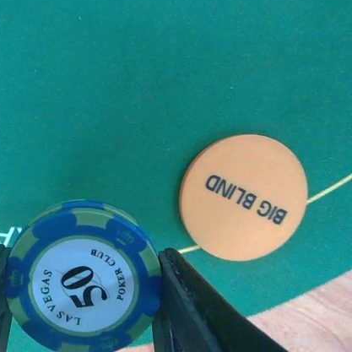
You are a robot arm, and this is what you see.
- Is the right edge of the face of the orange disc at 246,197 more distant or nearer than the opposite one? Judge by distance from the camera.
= more distant
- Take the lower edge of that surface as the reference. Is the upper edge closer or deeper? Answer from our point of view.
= closer
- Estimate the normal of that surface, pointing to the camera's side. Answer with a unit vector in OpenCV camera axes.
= (0.31, 0.20, -0.93)
